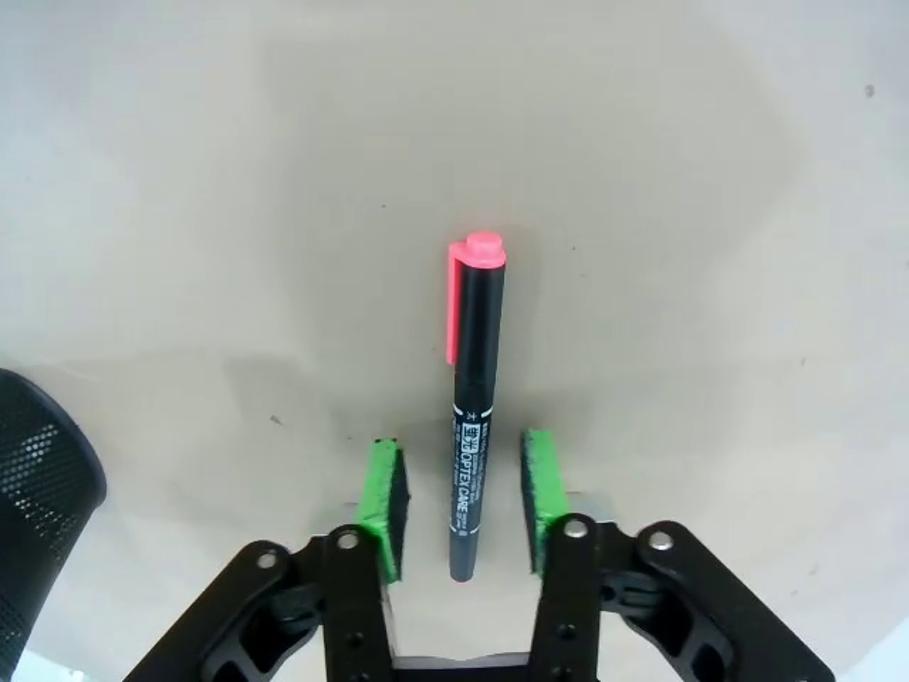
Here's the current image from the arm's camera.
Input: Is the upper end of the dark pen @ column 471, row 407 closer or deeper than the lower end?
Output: Closer.
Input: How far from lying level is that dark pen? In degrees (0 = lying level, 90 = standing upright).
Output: 1°.
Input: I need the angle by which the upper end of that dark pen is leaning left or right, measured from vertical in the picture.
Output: 3° right.
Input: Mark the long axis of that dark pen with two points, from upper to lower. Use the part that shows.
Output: column 478, row 232 and column 462, row 582
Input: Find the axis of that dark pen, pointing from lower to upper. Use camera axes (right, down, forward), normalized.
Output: x=0.02, y=-0.86, z=-0.51
